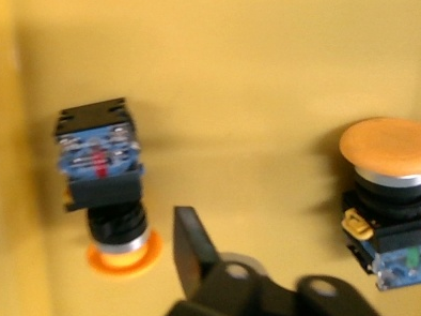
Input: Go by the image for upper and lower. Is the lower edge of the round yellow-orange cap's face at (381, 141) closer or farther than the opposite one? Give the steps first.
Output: Normal (right, down, forward): (-0.14, -0.74, -0.66)
Result: Closer
